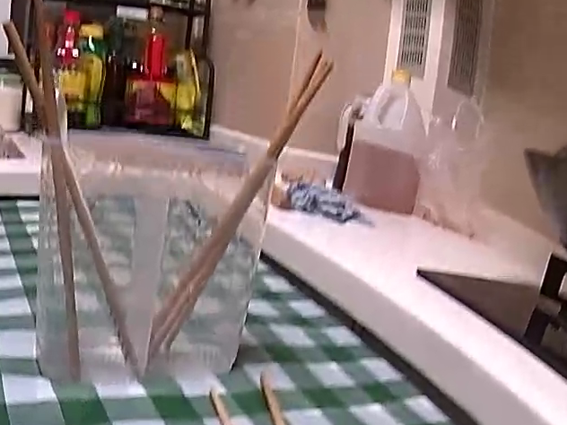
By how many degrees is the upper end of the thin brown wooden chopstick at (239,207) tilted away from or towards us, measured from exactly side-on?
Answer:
2° away
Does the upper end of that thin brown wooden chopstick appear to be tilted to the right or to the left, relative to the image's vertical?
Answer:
Right
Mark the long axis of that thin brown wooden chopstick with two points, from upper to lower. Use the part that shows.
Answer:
(326,59) and (148,355)
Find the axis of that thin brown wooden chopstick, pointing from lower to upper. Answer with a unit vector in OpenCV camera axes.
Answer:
[0.53, -0.84, 0.07]
